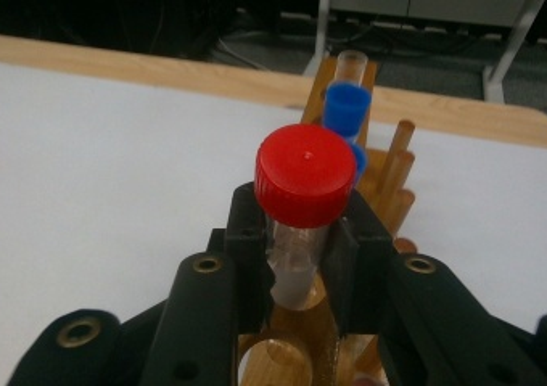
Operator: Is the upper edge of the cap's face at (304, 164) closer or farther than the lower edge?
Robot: Farther
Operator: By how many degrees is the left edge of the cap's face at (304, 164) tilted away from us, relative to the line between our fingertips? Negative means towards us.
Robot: -2
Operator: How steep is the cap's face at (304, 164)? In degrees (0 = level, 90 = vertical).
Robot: 12 deg
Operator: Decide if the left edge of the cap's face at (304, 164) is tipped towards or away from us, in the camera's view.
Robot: Towards
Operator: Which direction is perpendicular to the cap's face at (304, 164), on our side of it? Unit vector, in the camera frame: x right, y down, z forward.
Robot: (0.08, -0.51, -0.86)
